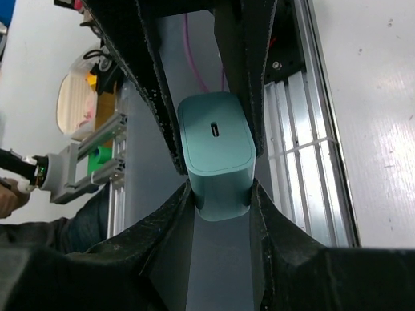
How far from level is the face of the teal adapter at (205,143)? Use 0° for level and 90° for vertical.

46°

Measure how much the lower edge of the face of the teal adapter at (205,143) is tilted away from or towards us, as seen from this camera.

towards by 37°

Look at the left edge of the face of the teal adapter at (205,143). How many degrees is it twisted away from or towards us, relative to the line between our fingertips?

away by 1°

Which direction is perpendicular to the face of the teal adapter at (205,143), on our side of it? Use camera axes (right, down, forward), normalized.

(-0.09, -0.57, -0.82)

